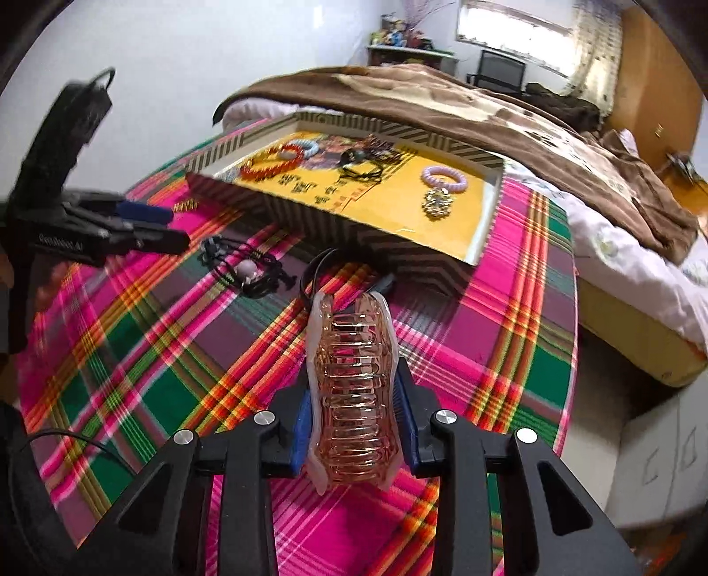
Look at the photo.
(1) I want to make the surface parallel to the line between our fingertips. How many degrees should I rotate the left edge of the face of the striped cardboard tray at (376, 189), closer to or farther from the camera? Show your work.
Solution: Normal (right, down, forward): [0.02, -0.61, -0.80]
Line between the fingertips: [1.00, 0.00, 0.01]
Result: turn it 1 degree farther from the camera
